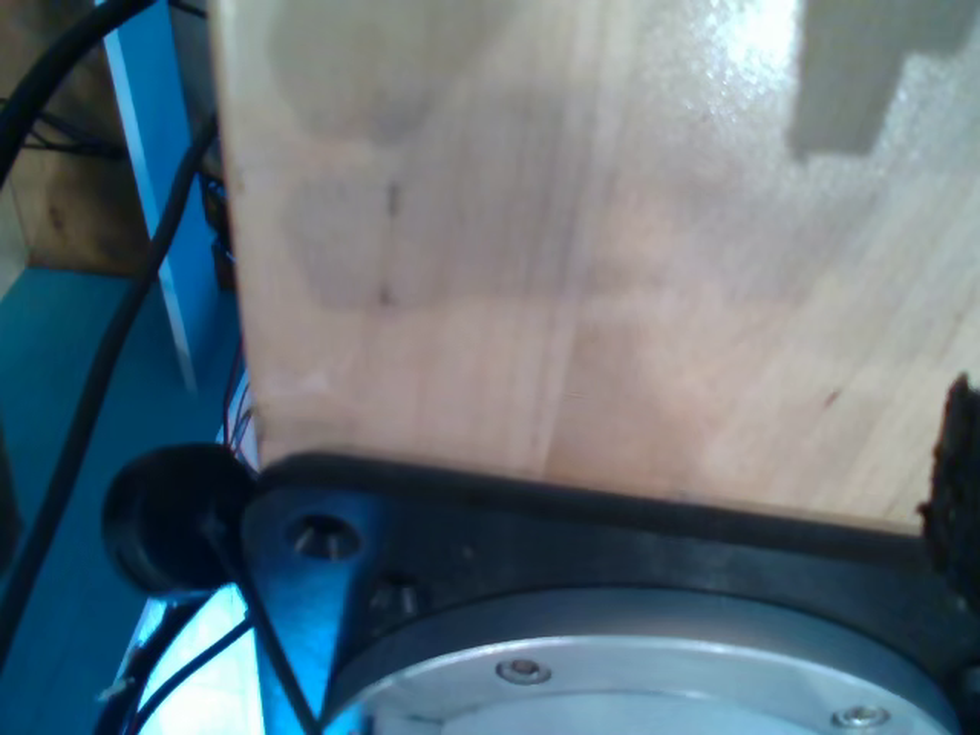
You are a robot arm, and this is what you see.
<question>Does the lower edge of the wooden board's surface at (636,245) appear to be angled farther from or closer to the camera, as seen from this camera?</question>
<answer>Farther from the camera</answer>
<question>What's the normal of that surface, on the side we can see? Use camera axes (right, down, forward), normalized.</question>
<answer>(-0.08, 0.68, -0.73)</answer>
